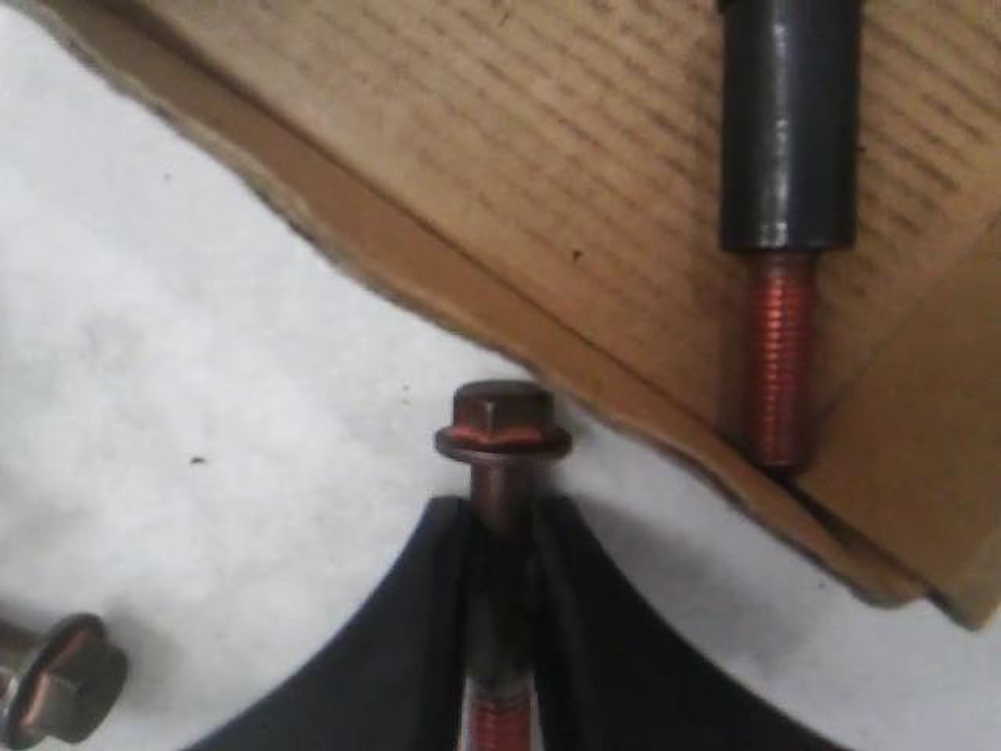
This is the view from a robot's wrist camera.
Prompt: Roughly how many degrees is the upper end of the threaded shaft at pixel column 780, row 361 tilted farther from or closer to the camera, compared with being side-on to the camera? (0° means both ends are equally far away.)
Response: Closer to the camera by 7 degrees

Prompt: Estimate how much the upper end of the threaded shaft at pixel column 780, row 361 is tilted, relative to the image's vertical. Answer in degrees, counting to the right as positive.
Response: 2

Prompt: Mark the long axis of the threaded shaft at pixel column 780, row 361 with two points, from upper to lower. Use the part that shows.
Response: column 785, row 252 and column 776, row 471

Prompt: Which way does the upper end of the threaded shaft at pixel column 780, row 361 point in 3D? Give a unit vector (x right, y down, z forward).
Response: [0.00, -0.99, -0.14]

